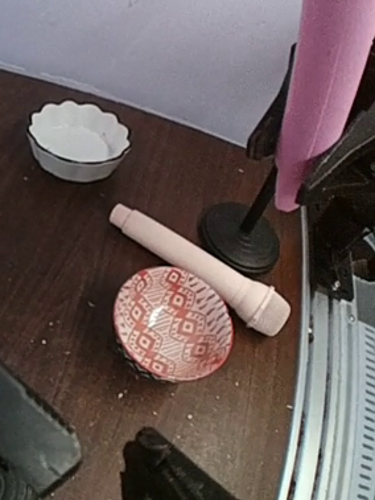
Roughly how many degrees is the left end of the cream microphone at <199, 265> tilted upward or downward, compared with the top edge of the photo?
Upward by 32°
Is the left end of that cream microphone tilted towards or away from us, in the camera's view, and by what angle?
Away from us by 7°
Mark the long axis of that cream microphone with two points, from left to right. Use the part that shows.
<112, 211> and <285, 321>
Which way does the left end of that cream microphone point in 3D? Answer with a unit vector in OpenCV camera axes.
x=-0.85, y=-0.51, z=0.16
